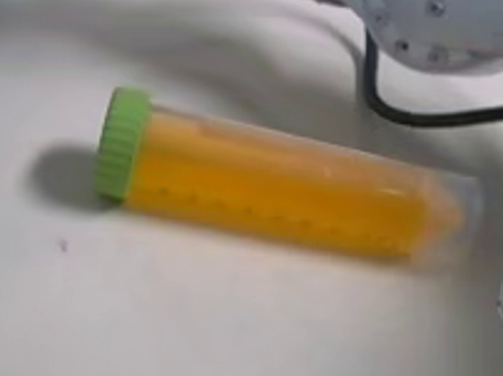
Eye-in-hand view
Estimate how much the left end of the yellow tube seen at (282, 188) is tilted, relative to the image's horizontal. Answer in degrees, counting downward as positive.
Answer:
-12
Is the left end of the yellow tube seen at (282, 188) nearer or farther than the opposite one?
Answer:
nearer
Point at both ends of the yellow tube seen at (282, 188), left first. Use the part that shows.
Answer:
(99, 149) and (475, 229)
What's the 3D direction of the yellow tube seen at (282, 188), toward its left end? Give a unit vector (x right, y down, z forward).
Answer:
(-0.97, -0.21, -0.14)
